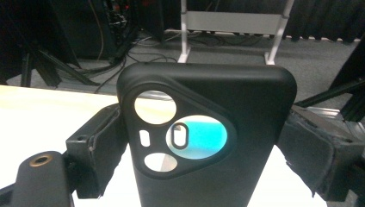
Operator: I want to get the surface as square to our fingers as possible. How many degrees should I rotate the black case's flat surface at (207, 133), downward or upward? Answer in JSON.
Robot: {"turn": "up", "degrees": 9}
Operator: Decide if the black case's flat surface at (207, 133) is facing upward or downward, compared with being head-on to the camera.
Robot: Down.
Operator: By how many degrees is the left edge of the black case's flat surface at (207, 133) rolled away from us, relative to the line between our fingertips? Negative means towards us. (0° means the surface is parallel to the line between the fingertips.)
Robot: 1
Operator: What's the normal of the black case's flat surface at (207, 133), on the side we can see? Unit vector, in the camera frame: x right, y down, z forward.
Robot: [-0.01, 0.45, -0.89]
